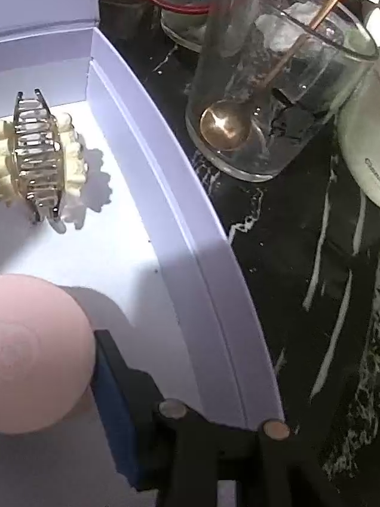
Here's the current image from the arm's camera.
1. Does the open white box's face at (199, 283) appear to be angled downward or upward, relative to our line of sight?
downward
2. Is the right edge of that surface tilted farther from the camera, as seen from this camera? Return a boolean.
false
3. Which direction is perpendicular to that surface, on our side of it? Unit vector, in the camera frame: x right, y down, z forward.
x=-0.82, y=0.20, z=-0.53
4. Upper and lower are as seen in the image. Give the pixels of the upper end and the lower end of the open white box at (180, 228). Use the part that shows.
(76, 41) and (249, 429)
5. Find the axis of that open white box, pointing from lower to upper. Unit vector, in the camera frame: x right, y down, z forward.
x=-0.39, y=-0.88, z=0.26
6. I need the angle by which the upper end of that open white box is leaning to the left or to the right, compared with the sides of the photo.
to the left by 24°
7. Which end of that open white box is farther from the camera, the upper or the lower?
the upper end
